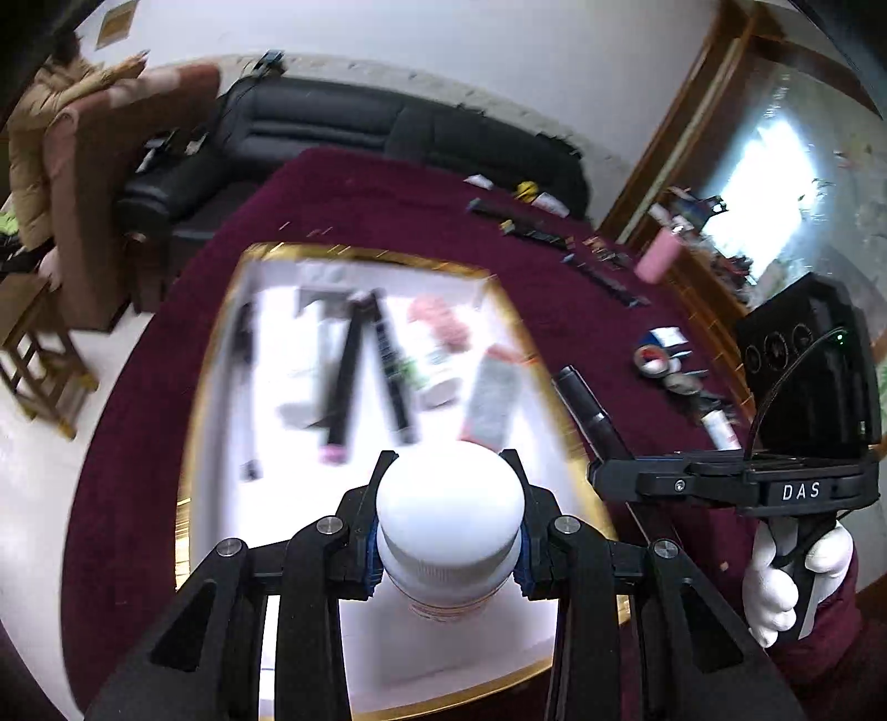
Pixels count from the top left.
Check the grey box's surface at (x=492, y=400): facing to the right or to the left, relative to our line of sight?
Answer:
right
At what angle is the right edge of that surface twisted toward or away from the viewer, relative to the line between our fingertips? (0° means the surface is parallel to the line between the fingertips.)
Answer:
away by 16 degrees
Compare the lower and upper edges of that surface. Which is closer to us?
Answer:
lower
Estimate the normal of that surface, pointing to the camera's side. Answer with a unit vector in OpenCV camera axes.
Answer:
x=0.28, y=-0.68, z=-0.68
